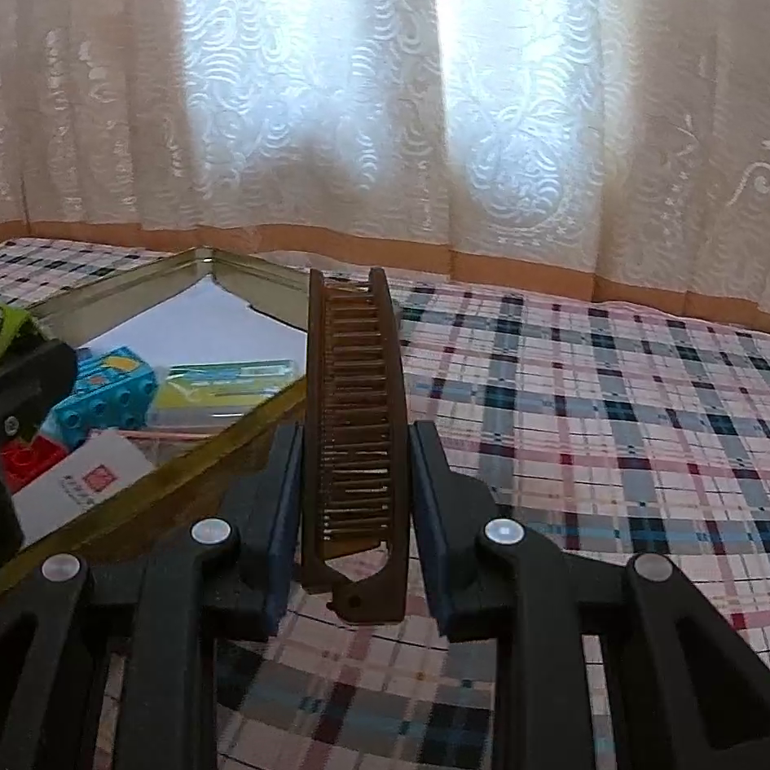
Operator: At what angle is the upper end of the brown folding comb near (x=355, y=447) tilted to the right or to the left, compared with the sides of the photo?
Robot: 0 degrees
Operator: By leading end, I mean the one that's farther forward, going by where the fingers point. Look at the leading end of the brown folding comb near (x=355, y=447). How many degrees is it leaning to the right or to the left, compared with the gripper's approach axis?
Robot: to the right by 1 degree
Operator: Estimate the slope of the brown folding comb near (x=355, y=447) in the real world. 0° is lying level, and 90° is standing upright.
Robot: 26 degrees
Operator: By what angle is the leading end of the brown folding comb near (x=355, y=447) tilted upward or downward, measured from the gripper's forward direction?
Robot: upward by 35 degrees
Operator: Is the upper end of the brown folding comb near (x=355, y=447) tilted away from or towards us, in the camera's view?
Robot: away from us
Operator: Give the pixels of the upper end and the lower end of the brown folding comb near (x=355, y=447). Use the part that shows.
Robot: (x=356, y=268) and (x=353, y=624)
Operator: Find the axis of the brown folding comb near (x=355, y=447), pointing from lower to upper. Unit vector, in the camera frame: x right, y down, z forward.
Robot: (-0.03, -0.86, 0.51)
